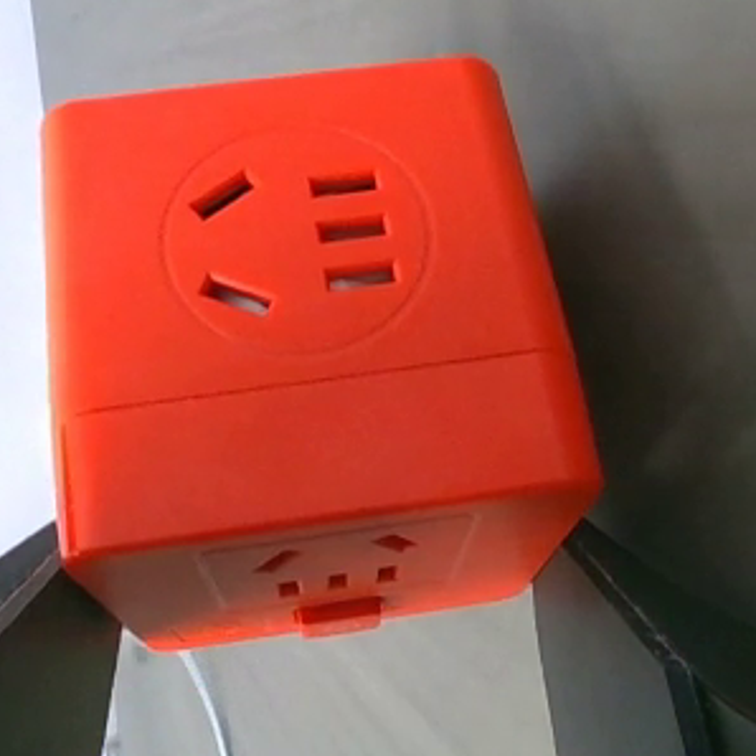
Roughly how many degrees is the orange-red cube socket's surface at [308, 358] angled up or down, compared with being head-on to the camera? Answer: 26° up.
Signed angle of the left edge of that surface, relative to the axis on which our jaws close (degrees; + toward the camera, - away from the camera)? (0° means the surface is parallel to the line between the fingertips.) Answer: -1
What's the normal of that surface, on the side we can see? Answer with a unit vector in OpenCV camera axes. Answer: [0.01, -0.42, -0.91]
